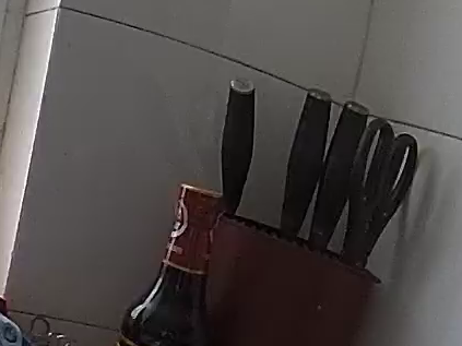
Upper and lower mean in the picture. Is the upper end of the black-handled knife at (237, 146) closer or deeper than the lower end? Closer
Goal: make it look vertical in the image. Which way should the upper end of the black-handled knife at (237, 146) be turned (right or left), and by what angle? Turn it left by 5 degrees
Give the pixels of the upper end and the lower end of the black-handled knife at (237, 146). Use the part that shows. (242, 80) and (230, 213)
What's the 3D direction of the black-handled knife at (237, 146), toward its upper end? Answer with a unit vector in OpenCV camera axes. [0.13, -0.85, -0.51]
